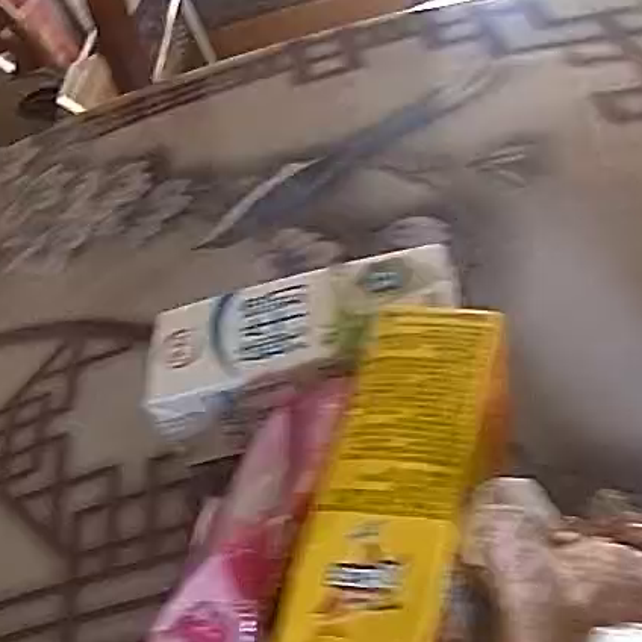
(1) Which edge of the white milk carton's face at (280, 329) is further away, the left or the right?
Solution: left
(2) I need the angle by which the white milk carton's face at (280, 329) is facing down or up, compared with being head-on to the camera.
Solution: 49 degrees up
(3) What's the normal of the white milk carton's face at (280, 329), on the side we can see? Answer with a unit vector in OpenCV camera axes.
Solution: (-0.30, -0.72, -0.63)
